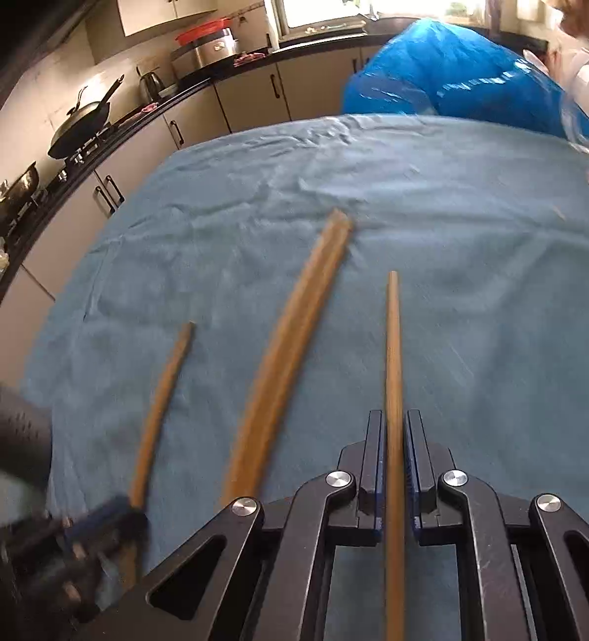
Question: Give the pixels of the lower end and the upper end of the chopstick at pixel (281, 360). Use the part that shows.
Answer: (235, 512) and (346, 213)

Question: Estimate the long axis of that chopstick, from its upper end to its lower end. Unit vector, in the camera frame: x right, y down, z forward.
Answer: (-0.35, 0.83, -0.43)

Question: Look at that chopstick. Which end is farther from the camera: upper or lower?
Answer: The upper end

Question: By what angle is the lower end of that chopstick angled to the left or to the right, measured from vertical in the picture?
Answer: 20° to the left

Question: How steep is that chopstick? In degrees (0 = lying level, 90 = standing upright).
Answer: 0°

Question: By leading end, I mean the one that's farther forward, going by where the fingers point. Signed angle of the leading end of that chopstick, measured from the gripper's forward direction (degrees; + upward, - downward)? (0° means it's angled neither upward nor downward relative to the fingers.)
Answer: 47

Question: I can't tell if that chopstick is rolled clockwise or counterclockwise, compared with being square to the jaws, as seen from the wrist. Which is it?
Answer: Clockwise

